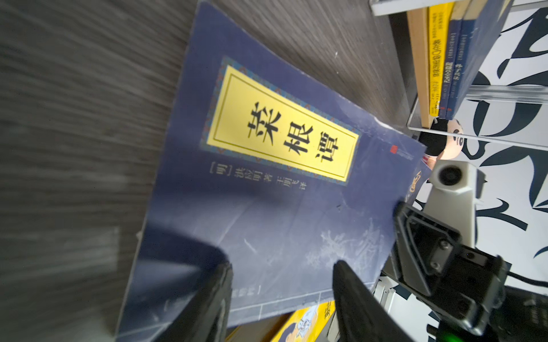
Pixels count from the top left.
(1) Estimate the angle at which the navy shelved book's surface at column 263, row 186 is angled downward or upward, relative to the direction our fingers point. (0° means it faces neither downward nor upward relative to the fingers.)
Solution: upward by 12°
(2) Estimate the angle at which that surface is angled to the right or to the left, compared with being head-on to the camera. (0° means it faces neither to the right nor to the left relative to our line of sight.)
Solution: to the right by 26°
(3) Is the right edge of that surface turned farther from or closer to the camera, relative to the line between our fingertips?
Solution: farther from the camera
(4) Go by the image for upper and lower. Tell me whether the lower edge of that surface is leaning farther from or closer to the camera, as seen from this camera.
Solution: farther from the camera
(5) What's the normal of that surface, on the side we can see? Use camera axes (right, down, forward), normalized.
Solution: [0.47, 0.25, -0.85]
